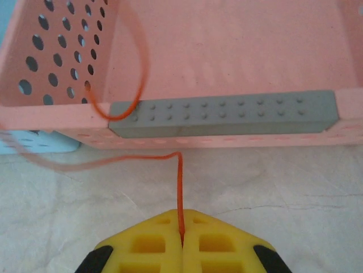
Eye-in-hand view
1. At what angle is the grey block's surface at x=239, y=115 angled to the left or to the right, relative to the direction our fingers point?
12° to the left
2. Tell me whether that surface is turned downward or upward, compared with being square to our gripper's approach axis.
Upward
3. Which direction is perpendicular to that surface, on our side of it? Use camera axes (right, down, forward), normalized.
(-0.18, -0.07, -0.98)
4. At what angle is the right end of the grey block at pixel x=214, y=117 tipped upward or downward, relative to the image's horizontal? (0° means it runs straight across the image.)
4° upward
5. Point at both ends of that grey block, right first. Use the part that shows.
x=338, y=109 and x=108, y=124
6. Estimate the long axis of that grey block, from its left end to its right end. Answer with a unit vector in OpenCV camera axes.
(0.98, -0.05, -0.18)
